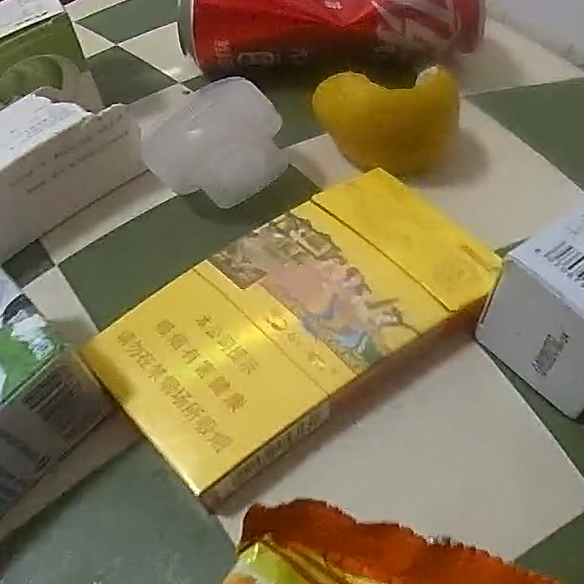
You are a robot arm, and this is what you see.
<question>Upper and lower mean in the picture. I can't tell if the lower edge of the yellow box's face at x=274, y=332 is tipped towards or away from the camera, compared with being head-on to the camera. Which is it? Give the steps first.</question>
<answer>Normal (right, down, forward): (-0.05, -0.62, -0.78)
Result: towards</answer>
